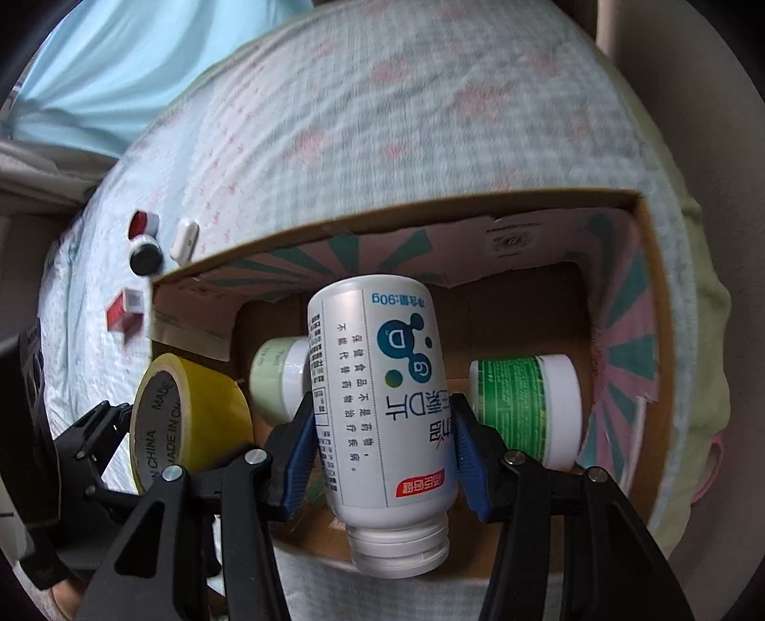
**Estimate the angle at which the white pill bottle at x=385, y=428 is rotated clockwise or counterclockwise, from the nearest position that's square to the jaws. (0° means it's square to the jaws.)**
7° counterclockwise.

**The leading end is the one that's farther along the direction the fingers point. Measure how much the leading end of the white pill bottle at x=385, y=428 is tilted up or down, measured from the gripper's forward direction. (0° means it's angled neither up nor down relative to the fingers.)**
65° up.

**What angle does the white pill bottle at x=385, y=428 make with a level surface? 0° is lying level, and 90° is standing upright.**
6°.

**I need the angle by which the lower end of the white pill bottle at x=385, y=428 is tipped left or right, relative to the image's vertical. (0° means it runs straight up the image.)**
7° right.

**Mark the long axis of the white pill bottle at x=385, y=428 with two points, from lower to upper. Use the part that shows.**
x=403, y=577 and x=368, y=275

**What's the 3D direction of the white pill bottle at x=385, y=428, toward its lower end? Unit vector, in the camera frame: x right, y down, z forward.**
x=0.11, y=0.97, z=-0.23

